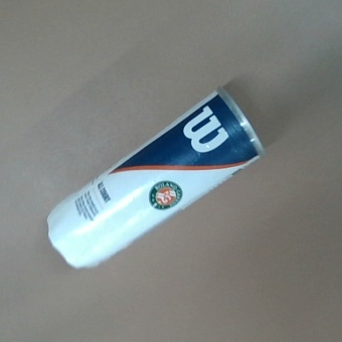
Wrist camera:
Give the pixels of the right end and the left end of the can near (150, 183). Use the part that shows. (246, 118) and (55, 249)
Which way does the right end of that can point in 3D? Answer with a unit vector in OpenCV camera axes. (0.82, -0.56, -0.12)
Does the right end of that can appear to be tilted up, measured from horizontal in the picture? Yes
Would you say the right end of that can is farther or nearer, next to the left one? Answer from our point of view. Nearer
